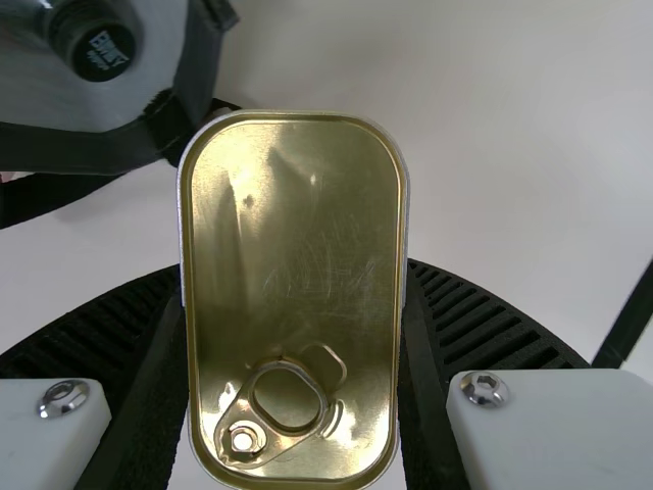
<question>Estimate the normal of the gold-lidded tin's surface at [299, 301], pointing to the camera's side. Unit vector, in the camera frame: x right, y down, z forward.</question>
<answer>[0.00, 0.07, -1.00]</answer>
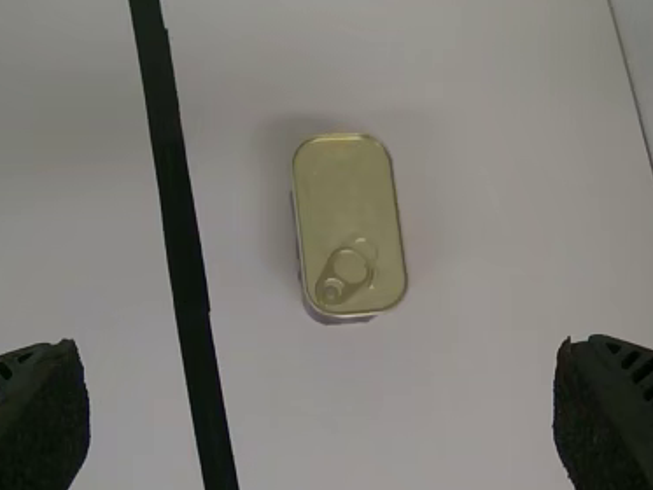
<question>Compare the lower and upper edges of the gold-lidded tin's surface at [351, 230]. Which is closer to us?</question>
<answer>Lower</answer>
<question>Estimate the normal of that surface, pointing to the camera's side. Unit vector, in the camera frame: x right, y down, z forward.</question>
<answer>[0.09, -0.23, -0.97]</answer>
